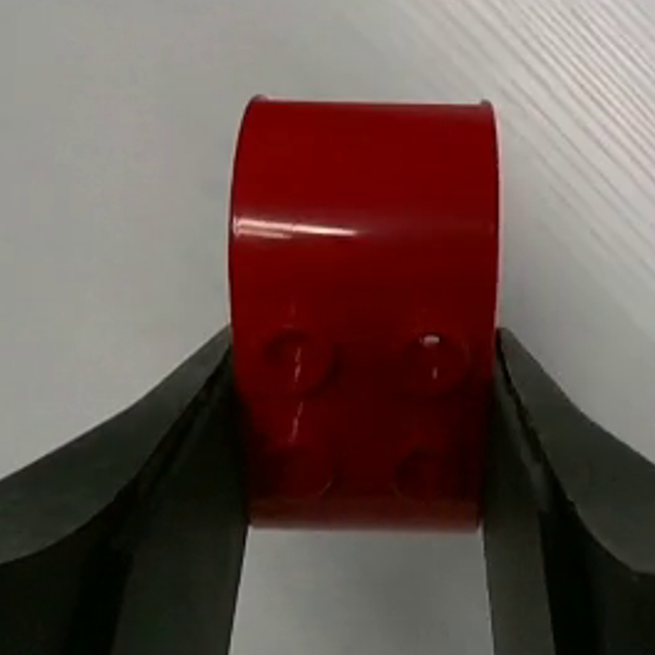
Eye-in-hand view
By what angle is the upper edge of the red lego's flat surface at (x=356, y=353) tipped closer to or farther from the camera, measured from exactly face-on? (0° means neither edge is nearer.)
21° closer.
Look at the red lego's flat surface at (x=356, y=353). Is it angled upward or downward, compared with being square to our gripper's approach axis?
Up.
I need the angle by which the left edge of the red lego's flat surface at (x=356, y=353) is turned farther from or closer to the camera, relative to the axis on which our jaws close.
3° closer.
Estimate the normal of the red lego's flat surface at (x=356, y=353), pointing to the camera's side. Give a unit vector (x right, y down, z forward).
x=-0.03, y=0.34, z=-0.94
